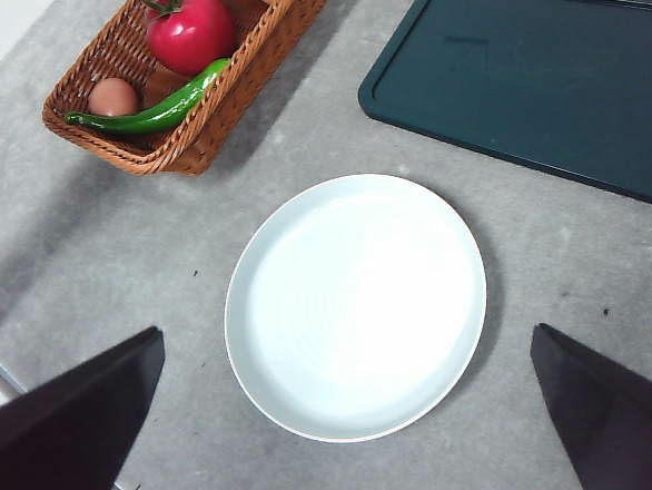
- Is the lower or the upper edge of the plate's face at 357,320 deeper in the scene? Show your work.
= Normal (right, down, forward): x=-0.36, y=-0.39, z=-0.85
Result: the upper edge
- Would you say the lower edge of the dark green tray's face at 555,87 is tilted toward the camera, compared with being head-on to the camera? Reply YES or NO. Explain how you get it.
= Normal (right, down, forward): x=-0.36, y=-0.41, z=-0.84
Result: YES
